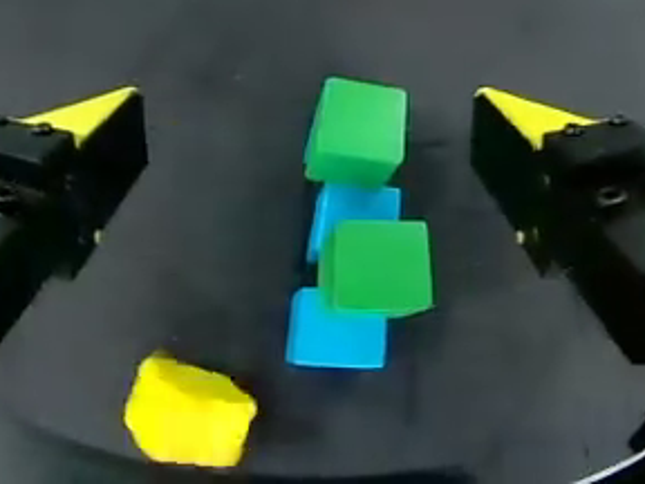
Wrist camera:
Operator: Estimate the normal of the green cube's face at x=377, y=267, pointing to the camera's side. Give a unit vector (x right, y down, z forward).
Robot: x=0.13, y=-0.22, z=-0.97
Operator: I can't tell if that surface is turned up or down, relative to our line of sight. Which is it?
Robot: Up.
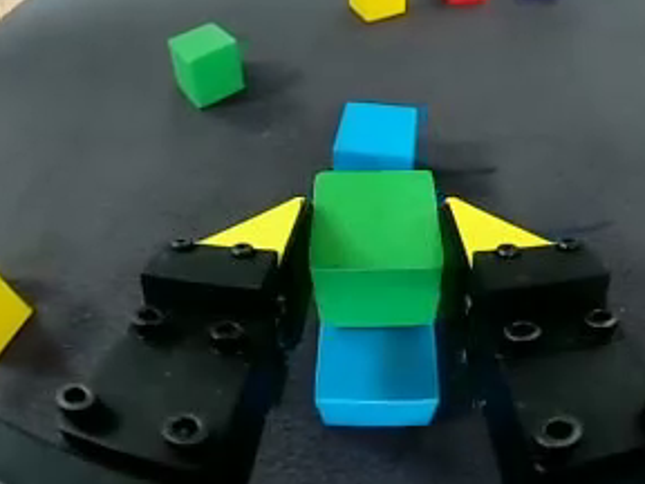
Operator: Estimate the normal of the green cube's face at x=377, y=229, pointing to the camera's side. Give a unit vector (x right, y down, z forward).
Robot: x=-0.10, y=-0.59, z=-0.80
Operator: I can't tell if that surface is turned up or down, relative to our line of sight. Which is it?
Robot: Up.
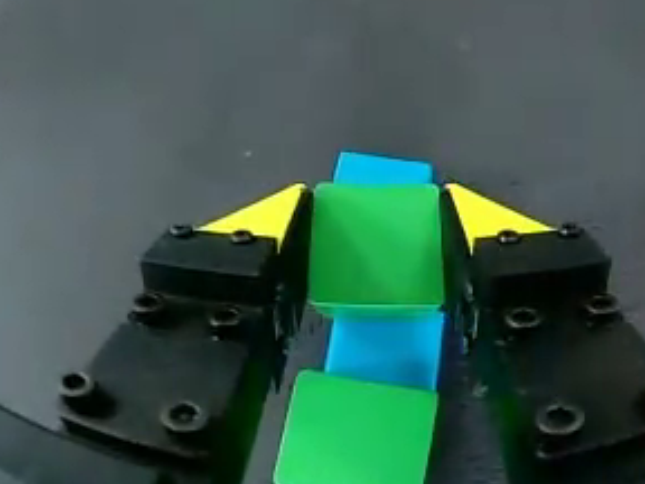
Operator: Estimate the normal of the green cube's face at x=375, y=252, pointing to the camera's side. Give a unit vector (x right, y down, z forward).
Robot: x=-0.14, y=-0.28, z=-0.95
